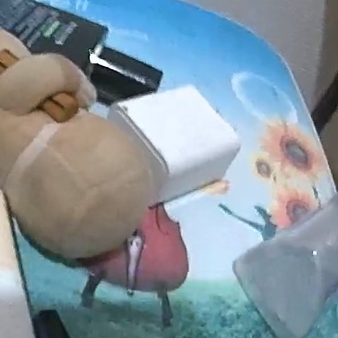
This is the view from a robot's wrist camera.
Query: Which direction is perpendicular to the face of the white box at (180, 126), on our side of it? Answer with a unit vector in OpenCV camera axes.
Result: (0.39, -0.62, -0.68)
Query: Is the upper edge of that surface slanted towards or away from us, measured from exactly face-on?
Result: away from us
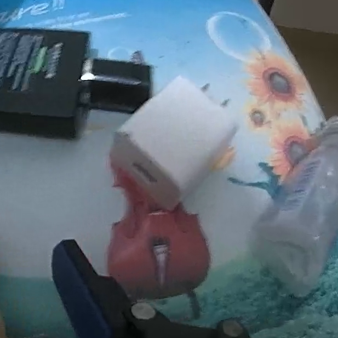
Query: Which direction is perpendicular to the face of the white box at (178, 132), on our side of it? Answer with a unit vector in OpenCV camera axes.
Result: (0.22, -0.45, -0.87)
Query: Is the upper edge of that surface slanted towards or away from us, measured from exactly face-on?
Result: away from us
